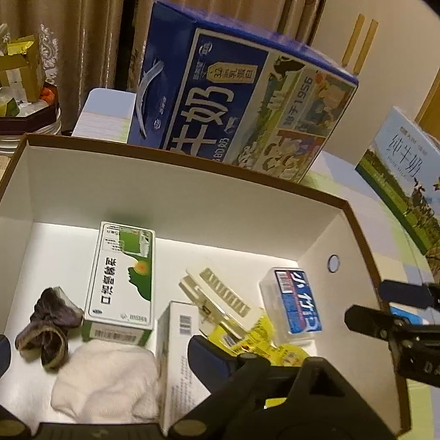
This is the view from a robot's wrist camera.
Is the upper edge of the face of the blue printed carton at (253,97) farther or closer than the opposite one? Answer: closer
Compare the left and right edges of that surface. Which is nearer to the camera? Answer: left
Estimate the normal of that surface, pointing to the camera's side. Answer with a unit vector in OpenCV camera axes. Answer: x=0.41, y=0.77, z=-0.49
